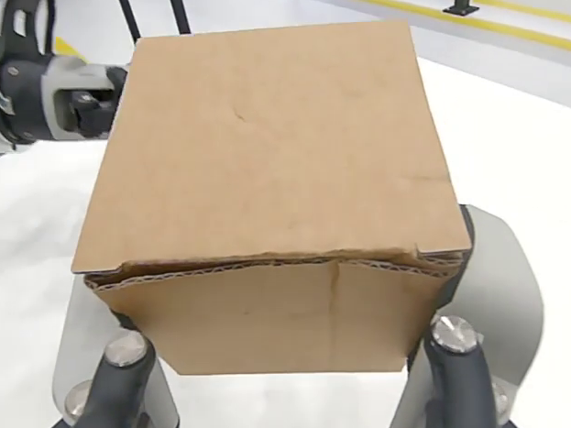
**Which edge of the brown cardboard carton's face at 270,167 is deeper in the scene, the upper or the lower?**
upper

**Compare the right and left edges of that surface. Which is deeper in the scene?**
left

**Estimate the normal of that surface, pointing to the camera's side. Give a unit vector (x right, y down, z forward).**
[-0.10, -0.52, -0.85]

